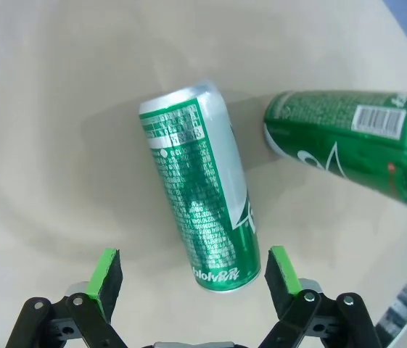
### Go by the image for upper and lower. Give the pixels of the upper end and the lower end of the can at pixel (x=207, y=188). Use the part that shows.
(x=177, y=89) and (x=234, y=289)

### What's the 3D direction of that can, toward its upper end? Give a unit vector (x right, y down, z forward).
x=-0.26, y=-0.91, z=-0.33

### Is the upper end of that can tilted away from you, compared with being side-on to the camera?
nope

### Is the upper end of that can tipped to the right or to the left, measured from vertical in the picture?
left

